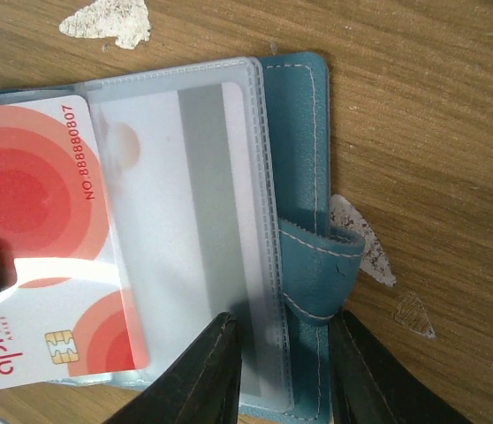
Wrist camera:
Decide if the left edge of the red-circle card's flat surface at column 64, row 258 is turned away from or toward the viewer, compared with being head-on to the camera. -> away
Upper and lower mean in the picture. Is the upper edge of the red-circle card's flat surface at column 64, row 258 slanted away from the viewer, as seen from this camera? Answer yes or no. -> no
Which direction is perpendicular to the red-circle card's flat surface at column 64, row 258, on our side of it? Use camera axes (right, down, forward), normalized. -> (-0.15, 0.18, -0.97)
